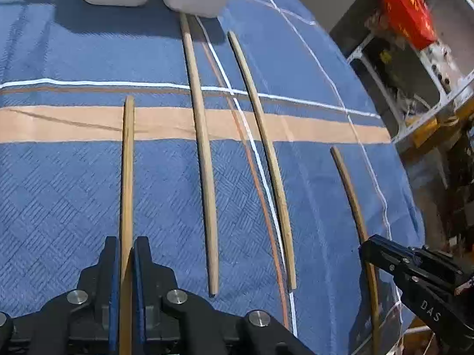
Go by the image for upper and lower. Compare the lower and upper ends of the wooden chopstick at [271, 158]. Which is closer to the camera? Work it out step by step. Ends: lower [291, 290]; upper [228, 31]
Axis, upper to lower (right, down, forward): [0.16, 0.92, -0.36]
Result: lower
